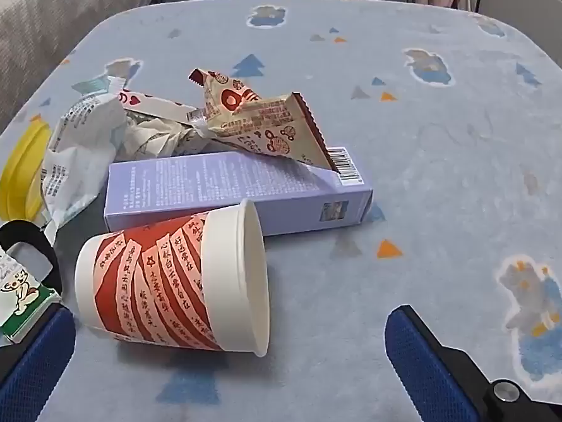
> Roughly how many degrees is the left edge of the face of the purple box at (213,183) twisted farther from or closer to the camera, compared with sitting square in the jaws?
0 degrees
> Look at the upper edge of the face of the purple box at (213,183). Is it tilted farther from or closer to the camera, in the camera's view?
farther
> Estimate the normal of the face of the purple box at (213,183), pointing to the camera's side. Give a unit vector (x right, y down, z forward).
(0.10, -0.66, -0.74)
